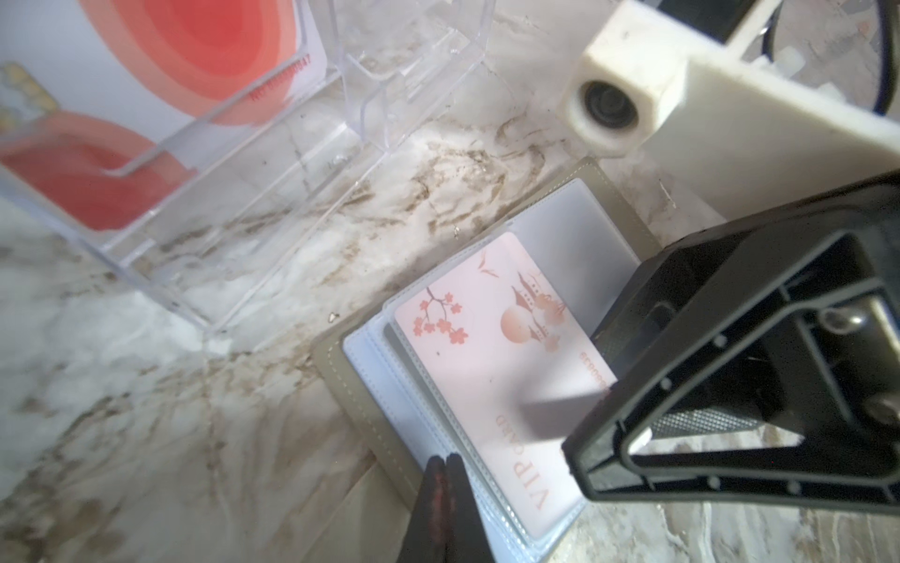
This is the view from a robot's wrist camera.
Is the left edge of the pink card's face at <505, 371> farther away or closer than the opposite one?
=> closer
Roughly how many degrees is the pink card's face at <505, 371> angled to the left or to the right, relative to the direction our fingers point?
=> to the right by 7°
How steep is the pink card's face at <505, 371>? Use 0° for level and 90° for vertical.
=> 13°
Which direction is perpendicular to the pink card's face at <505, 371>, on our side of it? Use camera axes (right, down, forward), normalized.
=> (0.11, -0.25, -0.96)
